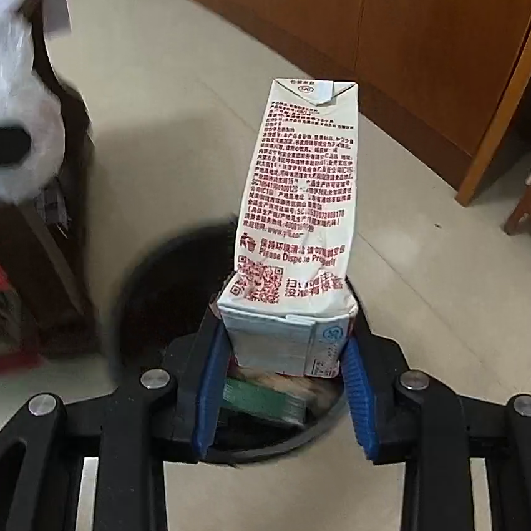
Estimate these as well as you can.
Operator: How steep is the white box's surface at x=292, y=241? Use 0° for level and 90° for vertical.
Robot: 9°
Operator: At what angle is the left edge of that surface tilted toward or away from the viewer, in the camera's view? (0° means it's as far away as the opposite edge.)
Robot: 0°
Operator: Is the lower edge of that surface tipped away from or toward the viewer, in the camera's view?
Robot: toward
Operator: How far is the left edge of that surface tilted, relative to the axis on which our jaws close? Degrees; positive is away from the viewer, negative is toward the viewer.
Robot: 2
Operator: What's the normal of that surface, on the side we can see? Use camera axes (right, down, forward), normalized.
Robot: x=-0.06, y=-0.41, z=-0.91
